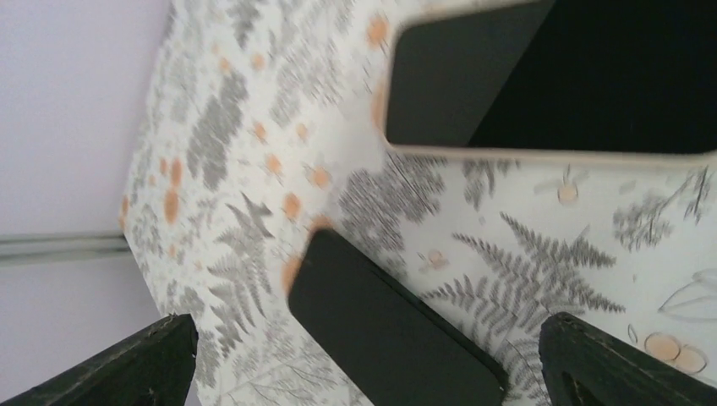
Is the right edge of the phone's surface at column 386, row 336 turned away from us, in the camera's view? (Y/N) N
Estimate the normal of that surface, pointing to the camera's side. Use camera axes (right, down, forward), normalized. [-0.62, -0.02, -0.78]
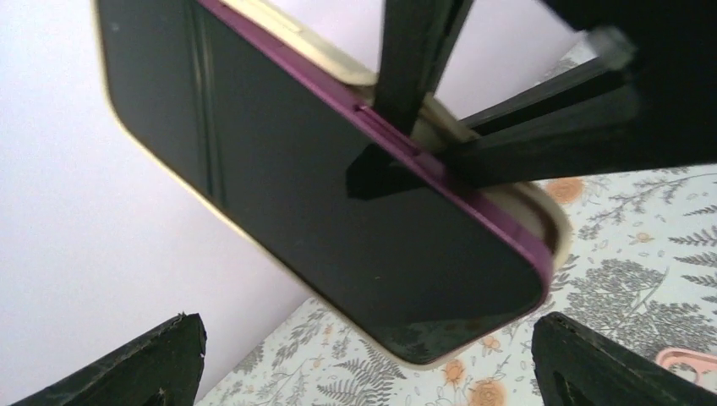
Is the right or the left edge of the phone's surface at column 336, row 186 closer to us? the right edge
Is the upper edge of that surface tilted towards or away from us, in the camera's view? towards us
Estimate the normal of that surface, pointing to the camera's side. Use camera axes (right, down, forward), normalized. [-0.49, 0.50, -0.72]
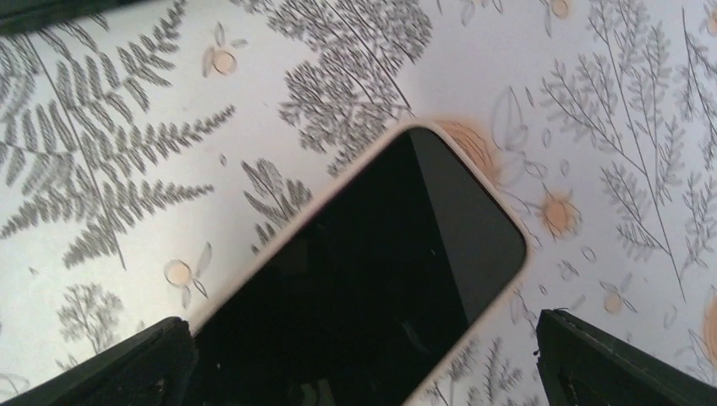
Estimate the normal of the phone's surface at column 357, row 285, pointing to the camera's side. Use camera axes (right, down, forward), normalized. [0.23, 0.00, -0.97]
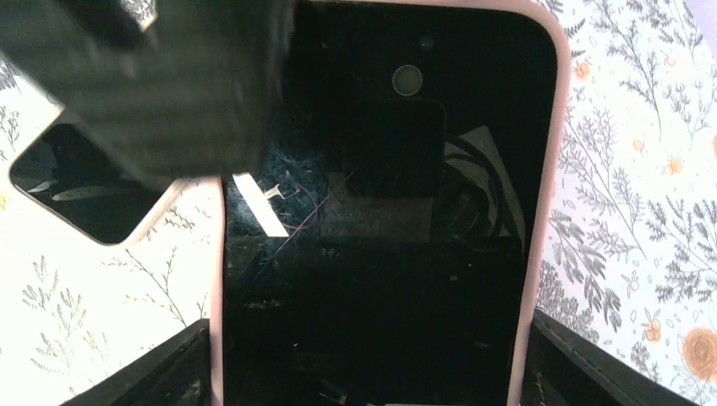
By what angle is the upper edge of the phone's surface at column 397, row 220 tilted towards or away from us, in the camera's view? 9 deg towards us
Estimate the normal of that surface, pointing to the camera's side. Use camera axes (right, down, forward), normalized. [-0.02, 0.11, -0.99]
